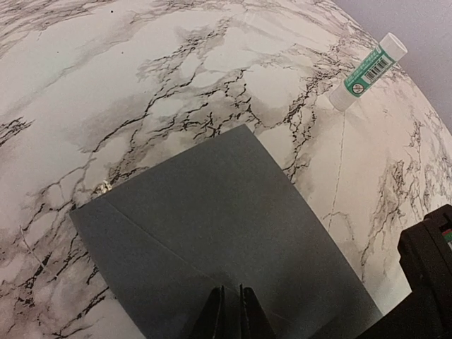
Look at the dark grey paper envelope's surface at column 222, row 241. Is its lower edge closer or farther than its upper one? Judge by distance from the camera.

Closer

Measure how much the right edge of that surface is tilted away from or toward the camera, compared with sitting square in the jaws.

19° away

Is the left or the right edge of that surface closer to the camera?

Left

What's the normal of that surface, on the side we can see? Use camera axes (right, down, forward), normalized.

x=0.30, y=-0.42, z=-0.86

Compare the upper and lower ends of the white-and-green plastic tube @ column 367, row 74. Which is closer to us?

Upper

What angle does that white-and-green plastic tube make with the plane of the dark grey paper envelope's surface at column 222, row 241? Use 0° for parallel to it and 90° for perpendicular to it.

89°

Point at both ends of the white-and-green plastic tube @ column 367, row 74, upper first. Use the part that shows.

column 399, row 40 and column 334, row 106

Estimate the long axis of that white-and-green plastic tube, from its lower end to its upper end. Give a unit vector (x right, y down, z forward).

x=0.29, y=-0.41, z=-0.86

